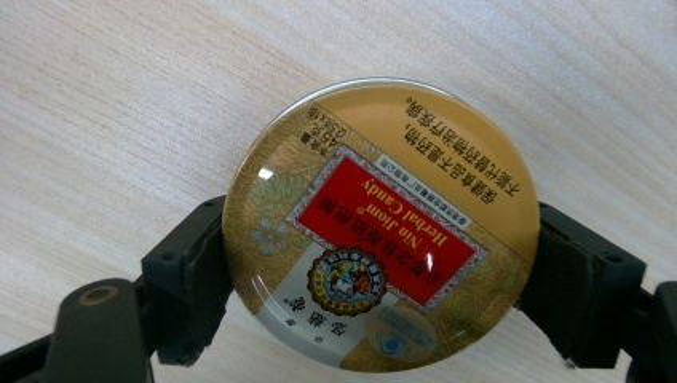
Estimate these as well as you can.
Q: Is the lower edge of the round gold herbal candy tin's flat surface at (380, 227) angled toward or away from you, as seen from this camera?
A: Away.
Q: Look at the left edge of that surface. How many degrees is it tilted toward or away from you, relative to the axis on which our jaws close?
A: Away by 2°.
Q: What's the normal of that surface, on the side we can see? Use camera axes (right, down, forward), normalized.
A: x=-0.03, y=0.28, z=-0.96
